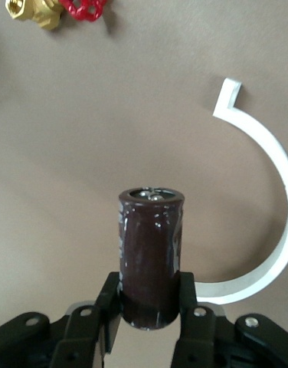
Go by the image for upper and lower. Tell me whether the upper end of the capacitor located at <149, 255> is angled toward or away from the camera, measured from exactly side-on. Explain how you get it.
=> Ends: upper <149, 187>; lower <150, 329>
Axis, lower to upper (right, down, forward): [-0.01, -0.98, -0.22]
Result: toward the camera
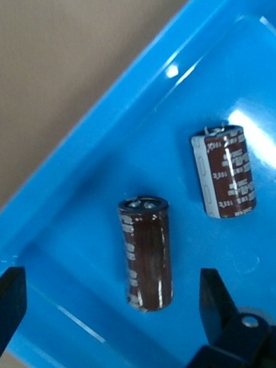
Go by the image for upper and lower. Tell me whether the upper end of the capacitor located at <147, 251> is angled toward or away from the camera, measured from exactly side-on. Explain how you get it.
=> Ends: upper <141, 196>; lower <153, 310>
Axis, lower to upper (right, down, forward): [-0.10, -0.96, -0.27]
Result: toward the camera
